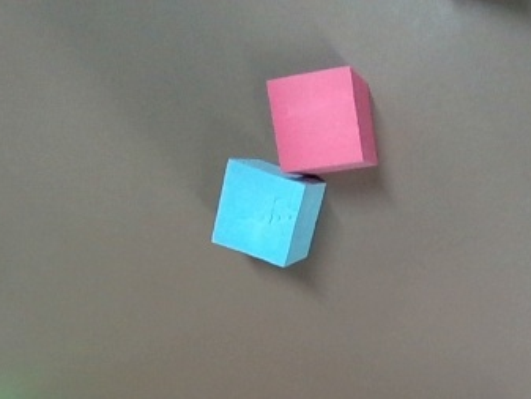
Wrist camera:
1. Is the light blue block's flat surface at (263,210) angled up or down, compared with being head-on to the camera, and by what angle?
4 degrees down
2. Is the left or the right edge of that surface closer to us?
the right edge
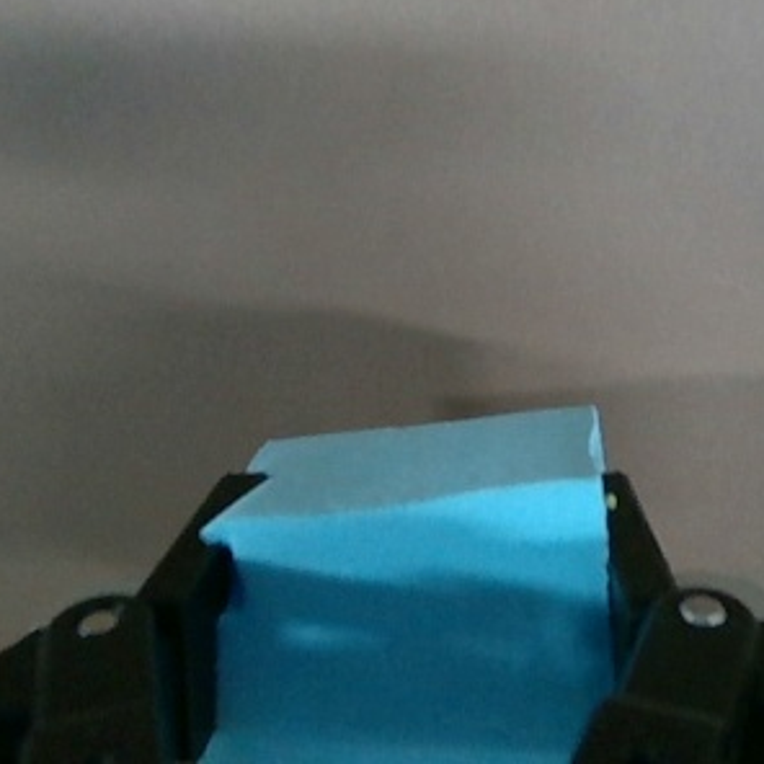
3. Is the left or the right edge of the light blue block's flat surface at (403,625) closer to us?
the right edge
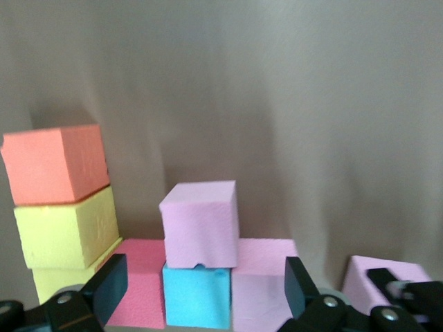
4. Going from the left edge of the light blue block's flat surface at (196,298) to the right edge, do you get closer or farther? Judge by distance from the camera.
closer
